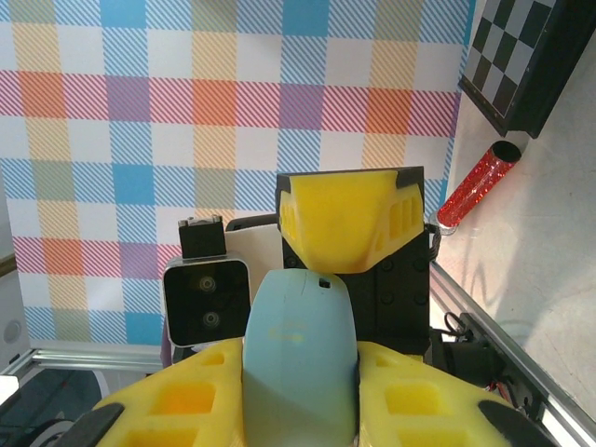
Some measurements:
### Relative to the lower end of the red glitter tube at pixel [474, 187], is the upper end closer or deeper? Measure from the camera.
Closer

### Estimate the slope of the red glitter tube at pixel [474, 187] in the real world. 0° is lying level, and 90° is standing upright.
1°

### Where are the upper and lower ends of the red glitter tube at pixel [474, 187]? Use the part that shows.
[512, 143] and [439, 227]

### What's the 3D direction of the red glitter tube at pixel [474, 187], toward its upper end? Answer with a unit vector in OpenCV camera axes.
(0.06, -0.46, -0.89)

